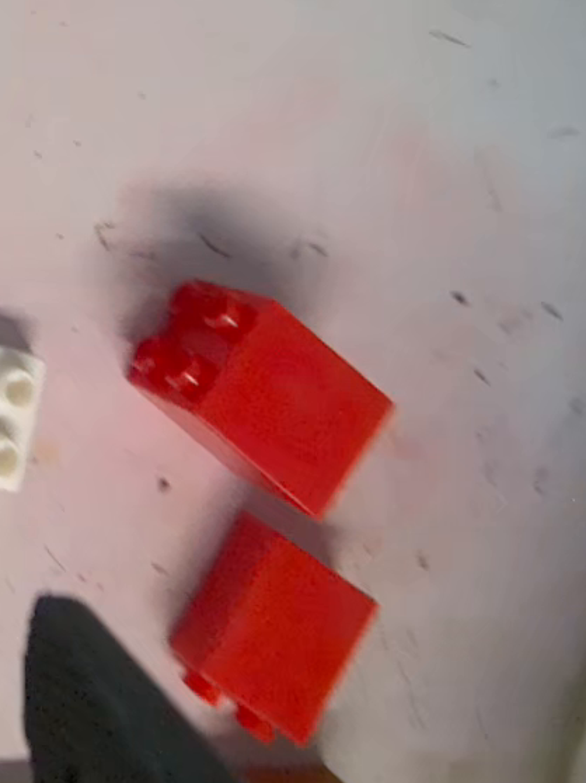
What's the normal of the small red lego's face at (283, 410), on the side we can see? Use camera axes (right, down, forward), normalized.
x=0.53, y=0.19, z=-0.82
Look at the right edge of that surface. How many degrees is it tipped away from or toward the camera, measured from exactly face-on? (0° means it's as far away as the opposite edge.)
33 degrees away from the camera
